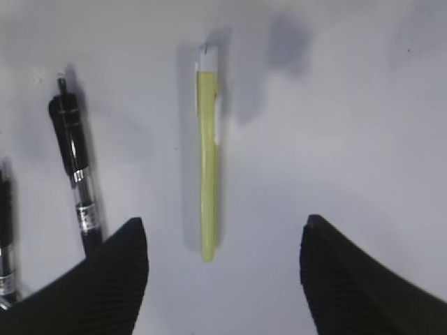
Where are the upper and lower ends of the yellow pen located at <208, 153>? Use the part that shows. <207, 44> and <209, 261>
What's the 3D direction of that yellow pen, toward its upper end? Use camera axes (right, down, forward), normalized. [0.01, -0.92, -0.40]
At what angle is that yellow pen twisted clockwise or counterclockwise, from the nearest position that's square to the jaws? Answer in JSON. {"direction": "none", "degrees": 0}
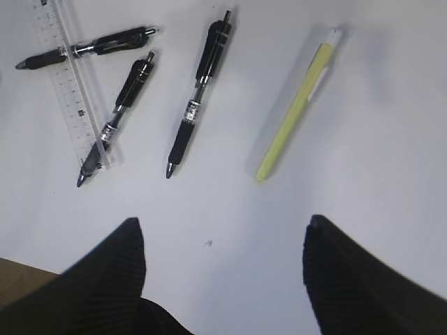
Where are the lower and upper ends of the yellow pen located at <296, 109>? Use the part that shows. <259, 181> and <338, 29>
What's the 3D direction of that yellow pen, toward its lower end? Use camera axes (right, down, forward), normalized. [-0.40, 0.85, 0.33]
